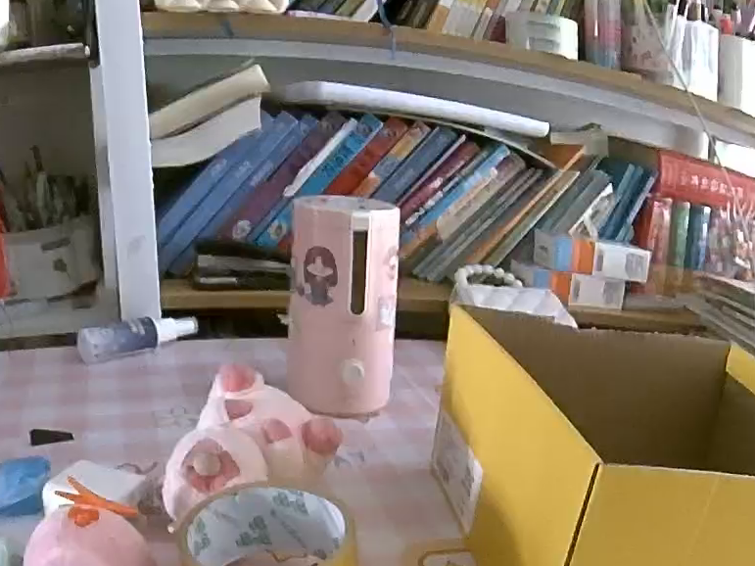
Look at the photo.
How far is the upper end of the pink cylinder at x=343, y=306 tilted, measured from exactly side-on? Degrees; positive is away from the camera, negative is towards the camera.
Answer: -15
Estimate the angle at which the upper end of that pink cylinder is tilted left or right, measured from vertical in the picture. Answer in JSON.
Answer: {"direction": "right", "degrees": 7}
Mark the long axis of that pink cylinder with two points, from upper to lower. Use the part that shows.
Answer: x=354, y=197 and x=329, y=415
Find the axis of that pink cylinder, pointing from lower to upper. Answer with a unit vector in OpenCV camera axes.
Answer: (0.14, -0.96, -0.22)
